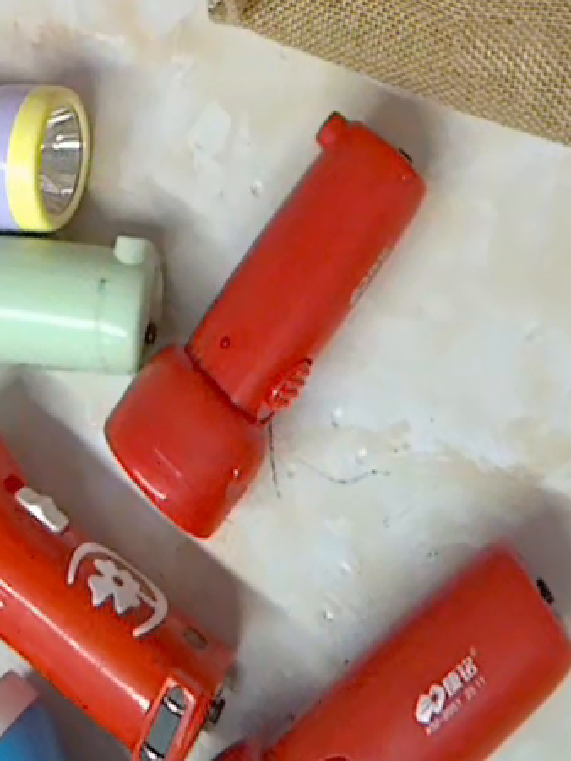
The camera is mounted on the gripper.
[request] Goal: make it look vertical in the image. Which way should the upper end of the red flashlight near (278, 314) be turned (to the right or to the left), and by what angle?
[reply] Turn it left by 34°
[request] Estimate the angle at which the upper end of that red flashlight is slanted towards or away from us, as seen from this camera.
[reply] 0°
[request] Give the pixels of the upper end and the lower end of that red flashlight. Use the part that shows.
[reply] (392, 146) and (151, 501)
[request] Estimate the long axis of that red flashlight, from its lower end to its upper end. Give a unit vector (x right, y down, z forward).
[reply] [0.62, -0.78, -0.03]
